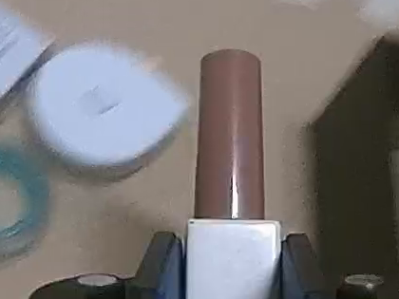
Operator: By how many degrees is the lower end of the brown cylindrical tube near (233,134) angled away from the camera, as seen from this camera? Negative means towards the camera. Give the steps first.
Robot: Ends: lower (231,218); upper (234,49)
Axis, upper to lower (right, down, forward): x=-0.04, y=0.86, z=-0.52
Result: -33
